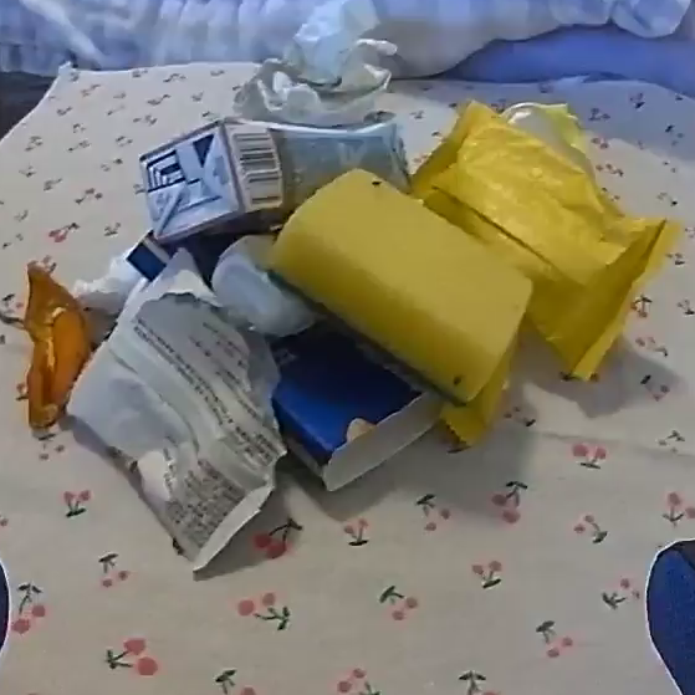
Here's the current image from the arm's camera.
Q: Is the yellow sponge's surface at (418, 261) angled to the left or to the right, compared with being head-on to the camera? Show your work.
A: Normal (right, down, forward): x=0.38, y=-0.61, z=-0.69
Result: to the right
